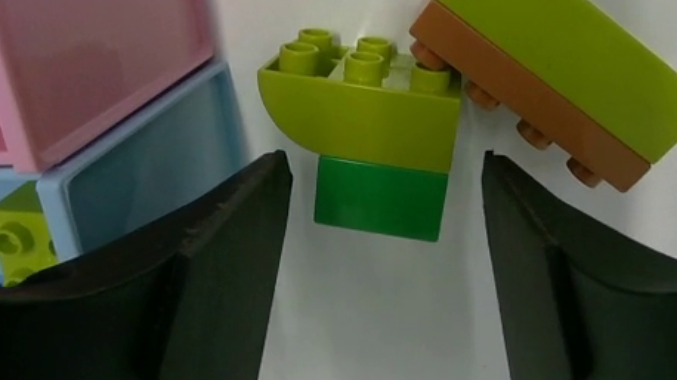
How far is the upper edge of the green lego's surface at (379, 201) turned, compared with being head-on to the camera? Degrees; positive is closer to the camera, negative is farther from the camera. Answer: 29
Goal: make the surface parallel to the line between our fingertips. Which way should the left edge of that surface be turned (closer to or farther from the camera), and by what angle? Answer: Turn it 5° closer to the camera.
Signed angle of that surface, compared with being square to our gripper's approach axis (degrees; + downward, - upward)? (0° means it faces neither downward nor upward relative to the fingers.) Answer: -31
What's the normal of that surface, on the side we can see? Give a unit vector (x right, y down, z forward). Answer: [-0.19, 0.47, -0.86]
